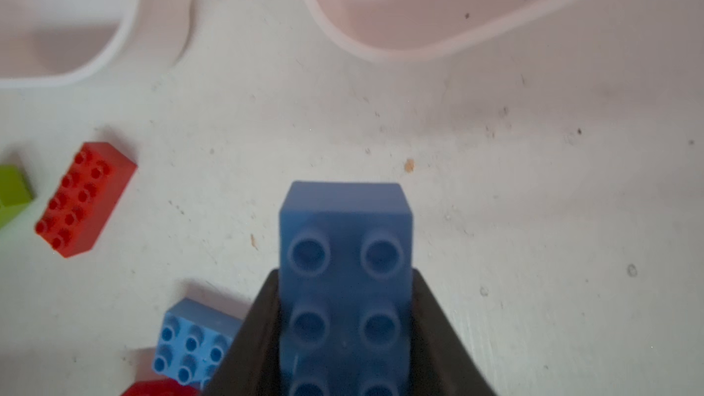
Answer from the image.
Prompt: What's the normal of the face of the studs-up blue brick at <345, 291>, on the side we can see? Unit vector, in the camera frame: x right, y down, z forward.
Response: [-0.01, 0.34, -0.94]

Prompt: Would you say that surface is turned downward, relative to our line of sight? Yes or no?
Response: yes

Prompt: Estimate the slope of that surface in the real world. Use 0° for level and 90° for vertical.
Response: 13 degrees

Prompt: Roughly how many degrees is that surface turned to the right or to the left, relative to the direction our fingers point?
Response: 4 degrees left

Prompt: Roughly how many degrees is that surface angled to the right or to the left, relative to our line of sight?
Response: 2 degrees left

